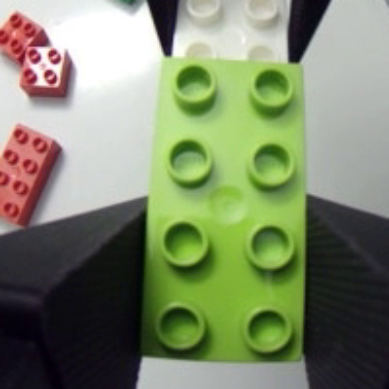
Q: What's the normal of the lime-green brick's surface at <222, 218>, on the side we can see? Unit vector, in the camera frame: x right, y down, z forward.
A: x=-0.03, y=-0.15, z=-0.99
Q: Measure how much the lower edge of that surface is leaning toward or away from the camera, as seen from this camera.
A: toward by 5°
